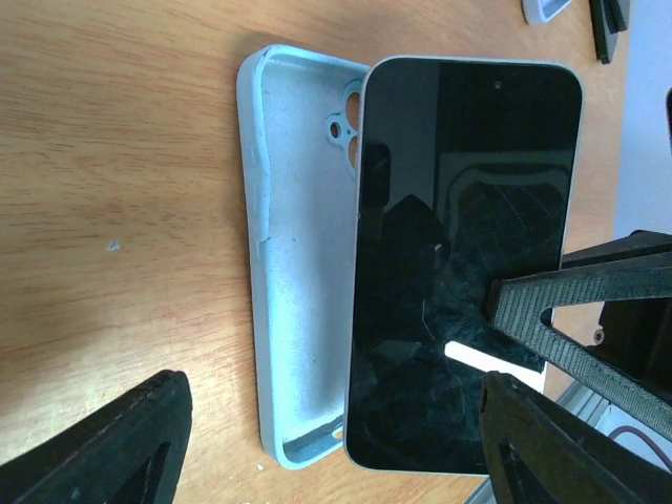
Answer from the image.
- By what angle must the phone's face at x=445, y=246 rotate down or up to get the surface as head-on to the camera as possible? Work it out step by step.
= Normal (right, down, forward): x=-0.04, y=0.18, z=-0.98
Result: turn it up by 10 degrees
